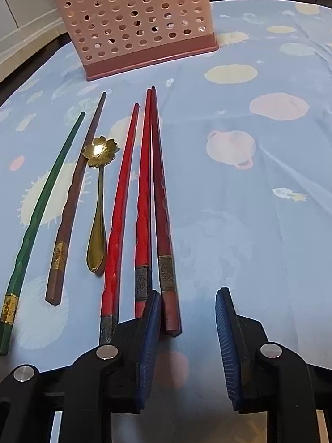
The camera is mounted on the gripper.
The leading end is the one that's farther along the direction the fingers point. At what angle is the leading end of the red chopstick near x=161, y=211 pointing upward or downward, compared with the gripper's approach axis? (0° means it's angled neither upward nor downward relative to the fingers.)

Upward by 40°

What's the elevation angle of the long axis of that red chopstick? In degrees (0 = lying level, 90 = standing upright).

0°

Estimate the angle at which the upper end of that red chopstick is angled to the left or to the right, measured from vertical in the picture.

To the left by 5°

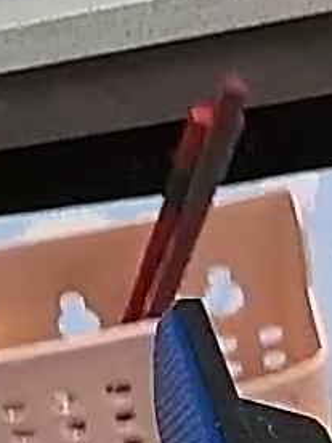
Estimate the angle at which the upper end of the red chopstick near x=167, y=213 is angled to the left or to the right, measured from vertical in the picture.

To the right by 19°

